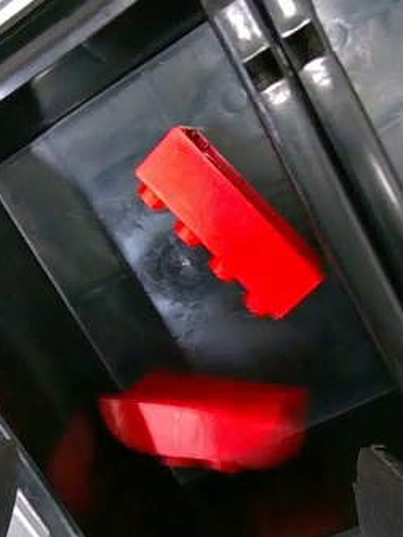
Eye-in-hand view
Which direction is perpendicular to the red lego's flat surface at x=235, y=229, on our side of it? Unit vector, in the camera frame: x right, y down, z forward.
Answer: x=-0.19, y=0.18, z=-0.96
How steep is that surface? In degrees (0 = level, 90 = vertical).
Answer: 3°
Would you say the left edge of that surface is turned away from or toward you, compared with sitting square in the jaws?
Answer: Away from me
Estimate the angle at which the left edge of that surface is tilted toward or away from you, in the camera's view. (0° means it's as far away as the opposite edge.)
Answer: Away from me by 8°
